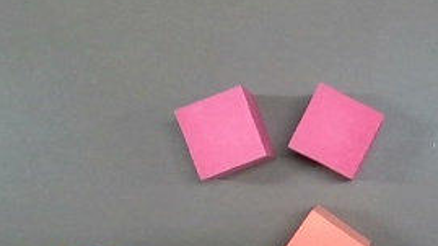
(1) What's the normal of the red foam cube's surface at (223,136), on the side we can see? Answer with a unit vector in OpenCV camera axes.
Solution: [-0.25, -0.06, -0.97]
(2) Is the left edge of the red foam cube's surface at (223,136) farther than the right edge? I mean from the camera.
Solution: yep
